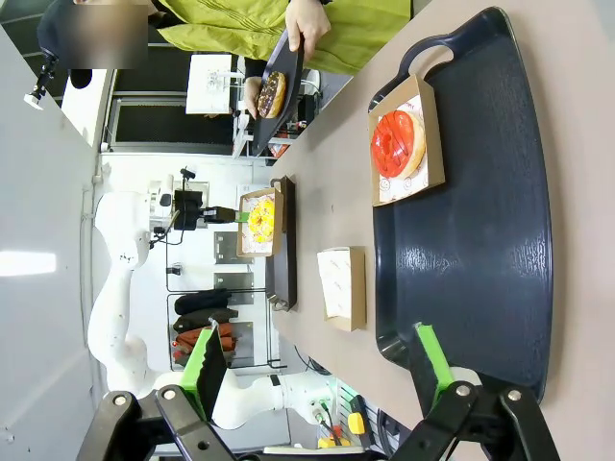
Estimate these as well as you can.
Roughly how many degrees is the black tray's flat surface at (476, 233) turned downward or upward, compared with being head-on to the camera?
Upward by 1 degree.
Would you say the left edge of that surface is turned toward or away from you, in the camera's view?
Away from me.
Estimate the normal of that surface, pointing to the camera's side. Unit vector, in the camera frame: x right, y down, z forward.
x=-0.94, y=-0.01, z=-0.33
